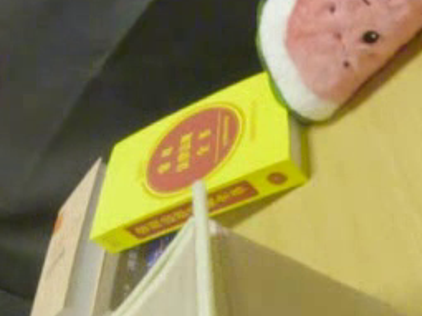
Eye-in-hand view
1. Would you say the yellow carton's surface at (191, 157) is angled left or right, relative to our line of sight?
Left.
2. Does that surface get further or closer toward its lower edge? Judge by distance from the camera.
Closer.
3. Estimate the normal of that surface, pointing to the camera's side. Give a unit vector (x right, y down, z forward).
(-0.59, -0.57, -0.58)
